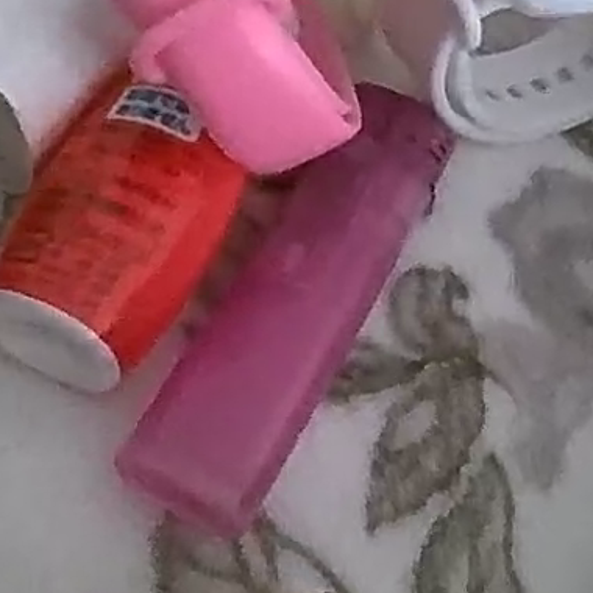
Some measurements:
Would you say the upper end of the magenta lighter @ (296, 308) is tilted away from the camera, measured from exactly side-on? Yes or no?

Yes

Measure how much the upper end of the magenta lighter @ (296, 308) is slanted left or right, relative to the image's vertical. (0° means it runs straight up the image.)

Right by 33°

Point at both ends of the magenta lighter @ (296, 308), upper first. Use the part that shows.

(425, 106) and (160, 508)

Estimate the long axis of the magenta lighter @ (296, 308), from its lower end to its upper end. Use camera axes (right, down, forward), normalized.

(0.48, -0.71, 0.52)

